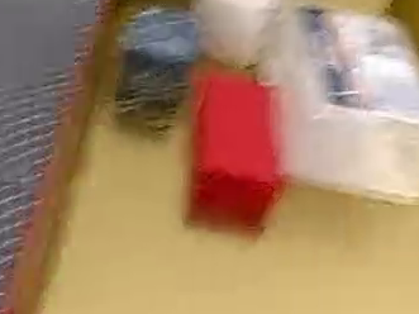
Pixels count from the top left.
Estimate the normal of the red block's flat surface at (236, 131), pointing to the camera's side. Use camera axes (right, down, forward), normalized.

x=0.17, y=-0.71, z=-0.68

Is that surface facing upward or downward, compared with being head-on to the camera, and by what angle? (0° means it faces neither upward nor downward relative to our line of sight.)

upward by 48 deg

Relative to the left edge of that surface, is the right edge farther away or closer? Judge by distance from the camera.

farther away

